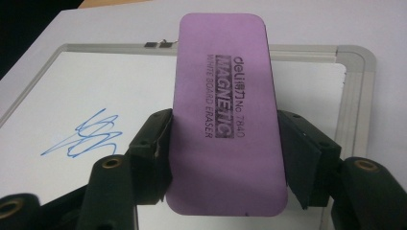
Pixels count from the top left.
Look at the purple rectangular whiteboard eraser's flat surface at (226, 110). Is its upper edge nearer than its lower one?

No.

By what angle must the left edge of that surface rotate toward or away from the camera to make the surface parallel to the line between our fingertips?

Turn it toward the camera by 3°.

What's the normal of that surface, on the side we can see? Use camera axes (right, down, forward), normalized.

x=-0.04, y=-0.34, z=-0.94

